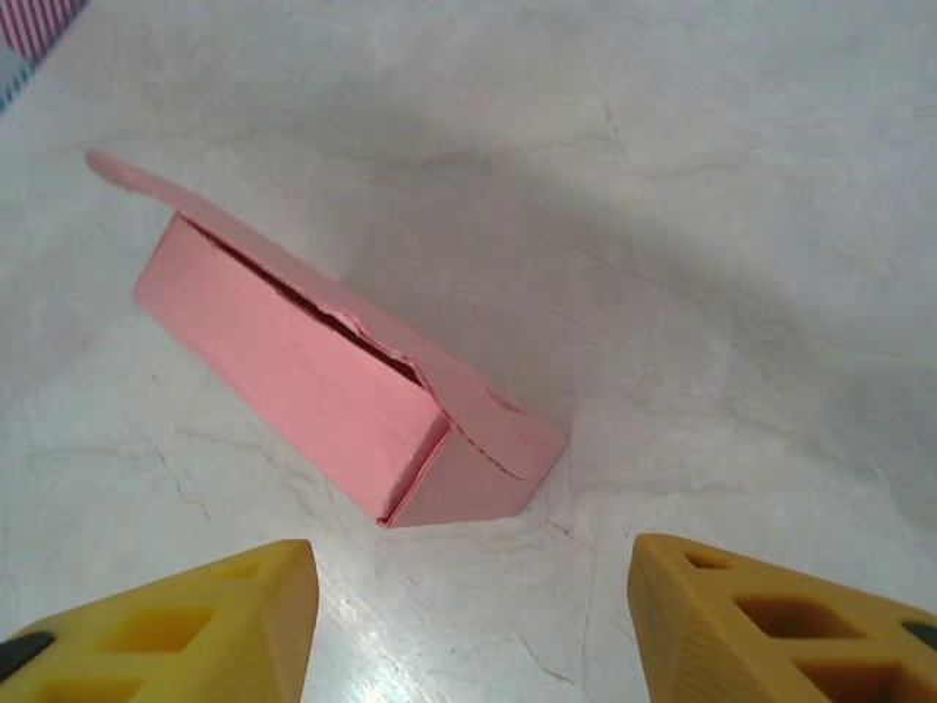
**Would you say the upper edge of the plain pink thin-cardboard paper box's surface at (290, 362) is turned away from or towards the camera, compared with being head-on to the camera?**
away from the camera

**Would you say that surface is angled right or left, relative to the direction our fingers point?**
left

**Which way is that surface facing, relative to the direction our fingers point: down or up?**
up

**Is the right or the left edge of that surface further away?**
the left edge

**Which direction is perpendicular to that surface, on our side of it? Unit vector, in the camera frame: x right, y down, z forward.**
x=-0.45, y=-0.15, z=-0.88

